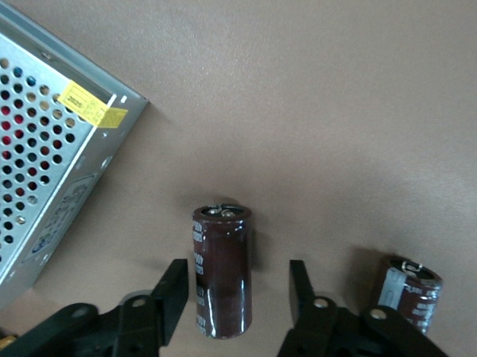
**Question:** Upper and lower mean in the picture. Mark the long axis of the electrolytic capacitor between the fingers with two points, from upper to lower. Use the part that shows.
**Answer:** (221, 204) and (222, 339)

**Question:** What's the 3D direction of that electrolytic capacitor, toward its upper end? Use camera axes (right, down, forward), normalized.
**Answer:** x=0.01, y=-0.98, z=-0.19

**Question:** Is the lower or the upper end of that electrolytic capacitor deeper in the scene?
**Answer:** lower

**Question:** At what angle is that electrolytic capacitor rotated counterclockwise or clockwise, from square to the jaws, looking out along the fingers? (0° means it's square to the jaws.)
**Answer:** CW by 2 degrees

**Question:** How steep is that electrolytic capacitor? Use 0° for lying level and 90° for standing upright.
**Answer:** 1 degree

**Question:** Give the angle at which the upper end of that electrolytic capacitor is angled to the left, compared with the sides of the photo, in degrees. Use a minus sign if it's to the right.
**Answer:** 0

